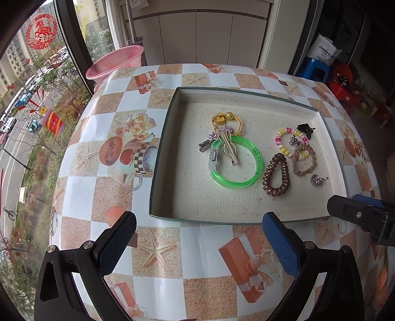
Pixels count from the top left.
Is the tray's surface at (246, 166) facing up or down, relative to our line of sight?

Up

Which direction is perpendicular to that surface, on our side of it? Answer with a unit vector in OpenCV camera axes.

[-0.01, -0.47, -0.88]

